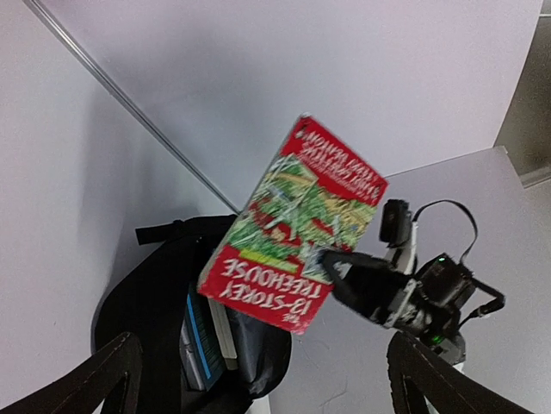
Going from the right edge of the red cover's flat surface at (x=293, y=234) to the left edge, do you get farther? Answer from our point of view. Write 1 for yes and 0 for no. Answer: 0
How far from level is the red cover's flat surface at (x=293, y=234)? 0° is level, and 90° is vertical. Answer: 60°
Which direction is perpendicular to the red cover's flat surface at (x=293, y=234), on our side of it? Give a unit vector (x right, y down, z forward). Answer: [0.35, 0.08, -0.93]
